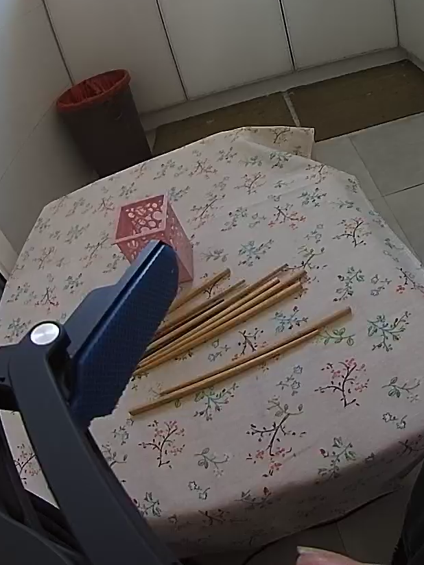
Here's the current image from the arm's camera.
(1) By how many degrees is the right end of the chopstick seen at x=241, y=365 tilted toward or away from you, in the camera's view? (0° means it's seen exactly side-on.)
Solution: Toward me by 4 degrees
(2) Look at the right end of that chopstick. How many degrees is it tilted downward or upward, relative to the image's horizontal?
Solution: Upward by 24 degrees
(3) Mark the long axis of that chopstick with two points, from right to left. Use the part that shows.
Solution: x=351, y=309 and x=128, y=410
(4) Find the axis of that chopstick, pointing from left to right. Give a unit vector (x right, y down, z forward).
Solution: [0.91, -0.42, -0.04]
